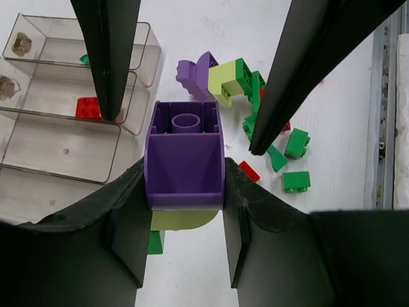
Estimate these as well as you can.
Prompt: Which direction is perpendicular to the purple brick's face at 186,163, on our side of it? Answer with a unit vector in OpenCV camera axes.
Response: [0.01, 0.34, -0.94]

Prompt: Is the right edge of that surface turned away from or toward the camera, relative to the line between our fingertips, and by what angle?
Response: toward by 1 degree

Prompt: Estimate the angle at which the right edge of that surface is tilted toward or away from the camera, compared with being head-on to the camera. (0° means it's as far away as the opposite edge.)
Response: toward by 3 degrees

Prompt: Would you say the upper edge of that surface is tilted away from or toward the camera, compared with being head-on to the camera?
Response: toward

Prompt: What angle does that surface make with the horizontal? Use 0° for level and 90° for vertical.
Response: 33 degrees

